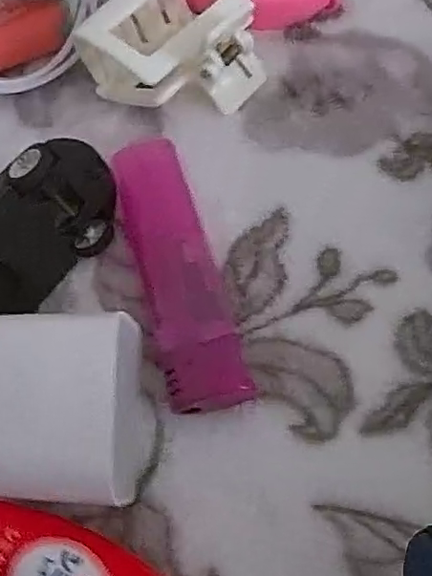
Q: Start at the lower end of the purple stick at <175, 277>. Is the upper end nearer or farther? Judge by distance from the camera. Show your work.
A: Ends: upper <135, 143>; lower <214, 412>
Axis, lower to upper (right, down, forward): (-0.27, -0.84, 0.47)
Result: Farther
